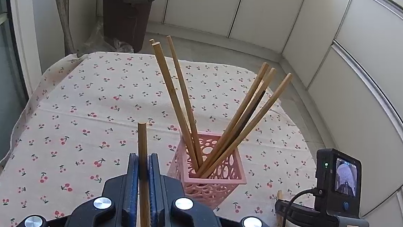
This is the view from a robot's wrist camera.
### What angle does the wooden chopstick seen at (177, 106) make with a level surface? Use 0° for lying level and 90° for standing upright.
61 deg

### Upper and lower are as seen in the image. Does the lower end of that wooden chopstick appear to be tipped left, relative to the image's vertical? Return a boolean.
False

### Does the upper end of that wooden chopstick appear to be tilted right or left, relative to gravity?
Left

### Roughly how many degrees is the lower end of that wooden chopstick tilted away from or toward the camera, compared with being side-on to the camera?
38 deg away

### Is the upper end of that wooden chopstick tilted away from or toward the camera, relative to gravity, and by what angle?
0 deg

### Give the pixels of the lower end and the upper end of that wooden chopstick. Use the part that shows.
(197, 171) and (154, 42)

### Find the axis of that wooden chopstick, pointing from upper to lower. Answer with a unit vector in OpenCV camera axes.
(0.20, 0.77, 0.61)

